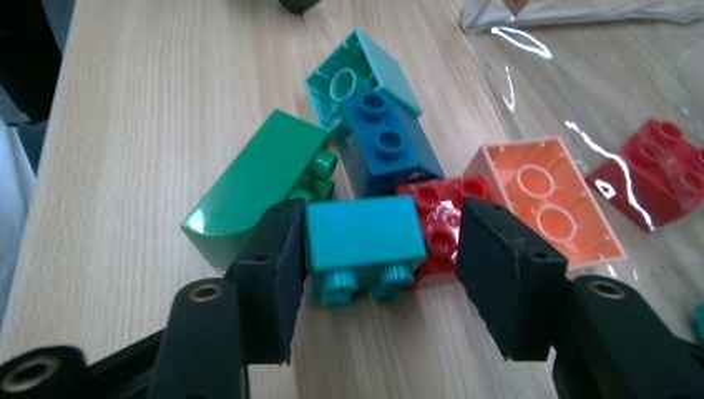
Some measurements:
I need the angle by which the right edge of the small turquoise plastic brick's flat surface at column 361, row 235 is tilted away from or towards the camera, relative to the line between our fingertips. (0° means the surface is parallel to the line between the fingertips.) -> Away by 4°.
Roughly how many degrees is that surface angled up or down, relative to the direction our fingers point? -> Up by 45°.
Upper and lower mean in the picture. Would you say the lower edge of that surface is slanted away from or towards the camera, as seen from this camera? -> Towards.
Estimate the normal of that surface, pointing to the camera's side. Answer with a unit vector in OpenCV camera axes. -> [0.08, -0.45, -0.89]
